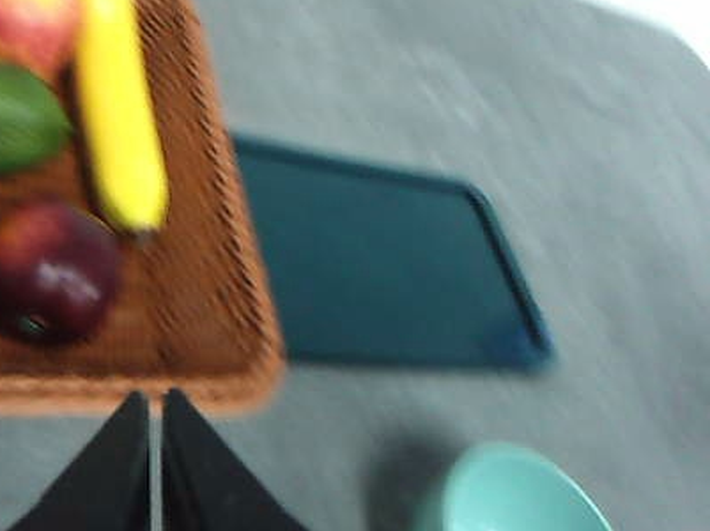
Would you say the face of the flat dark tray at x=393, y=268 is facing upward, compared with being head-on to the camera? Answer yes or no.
yes
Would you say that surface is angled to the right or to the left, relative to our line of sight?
right
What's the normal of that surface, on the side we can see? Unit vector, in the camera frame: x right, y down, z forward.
(0.60, -0.51, -0.61)
